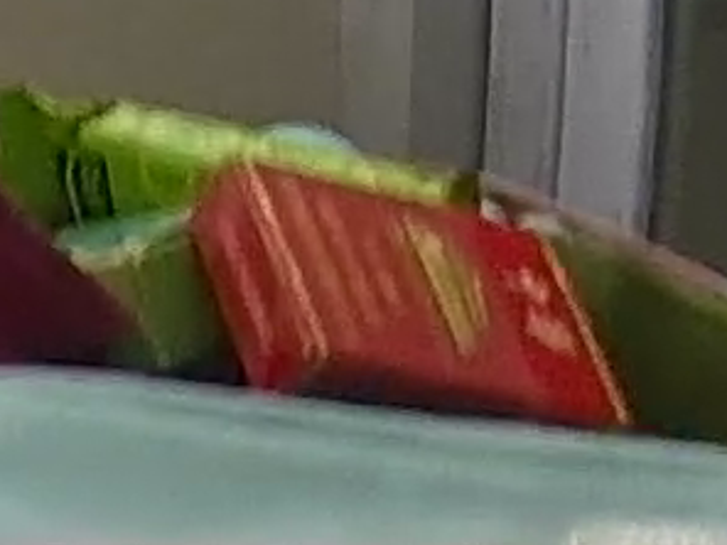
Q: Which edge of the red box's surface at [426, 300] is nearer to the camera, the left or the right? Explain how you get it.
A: Normal (right, down, forward): x=0.47, y=-0.66, z=-0.58
Result: The left edge.
